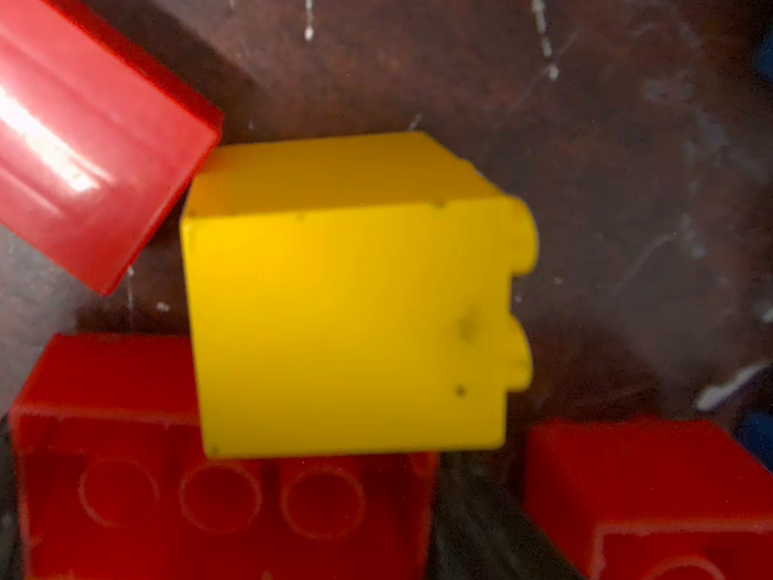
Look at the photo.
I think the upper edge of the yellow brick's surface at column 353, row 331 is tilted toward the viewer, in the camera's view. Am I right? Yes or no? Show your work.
Normal (right, down, forward): (0.22, 0.46, -0.86)
Result: Yes.
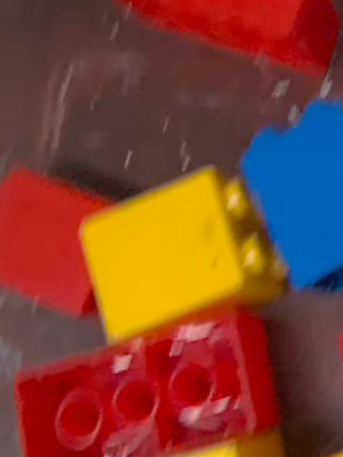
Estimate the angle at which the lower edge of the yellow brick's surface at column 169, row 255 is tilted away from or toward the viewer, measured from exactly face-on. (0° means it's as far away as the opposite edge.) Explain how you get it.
Normal (right, down, forward): (-0.46, -0.14, -0.87)
Result: Toward by 7°.
